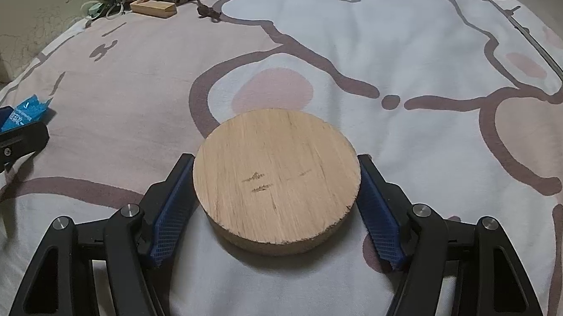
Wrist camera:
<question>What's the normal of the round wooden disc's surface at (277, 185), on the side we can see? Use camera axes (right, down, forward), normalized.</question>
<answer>x=-0.01, y=-0.57, z=-0.82</answer>
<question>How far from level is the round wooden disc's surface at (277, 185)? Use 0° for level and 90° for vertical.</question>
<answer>2°</answer>
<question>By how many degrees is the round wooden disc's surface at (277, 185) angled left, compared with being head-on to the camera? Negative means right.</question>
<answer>1</answer>
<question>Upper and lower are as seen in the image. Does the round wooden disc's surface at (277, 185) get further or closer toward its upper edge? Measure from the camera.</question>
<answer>further</answer>
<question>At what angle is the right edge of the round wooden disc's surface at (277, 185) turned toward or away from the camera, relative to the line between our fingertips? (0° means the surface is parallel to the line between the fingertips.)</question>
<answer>toward the camera by 2°</answer>
